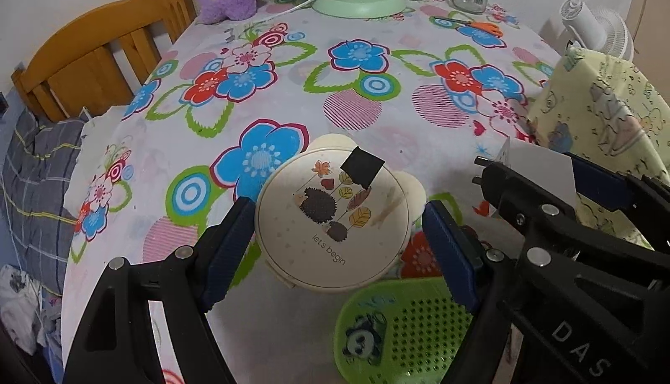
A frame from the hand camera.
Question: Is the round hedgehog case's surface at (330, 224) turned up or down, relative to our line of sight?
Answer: Up

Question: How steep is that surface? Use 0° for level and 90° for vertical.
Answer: 5°

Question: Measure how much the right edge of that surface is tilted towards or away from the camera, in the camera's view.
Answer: 3° towards

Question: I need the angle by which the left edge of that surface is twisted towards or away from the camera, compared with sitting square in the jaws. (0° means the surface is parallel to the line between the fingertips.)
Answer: 3° away

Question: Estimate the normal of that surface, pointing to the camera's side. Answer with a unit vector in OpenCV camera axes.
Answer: (-0.04, -0.42, -0.91)

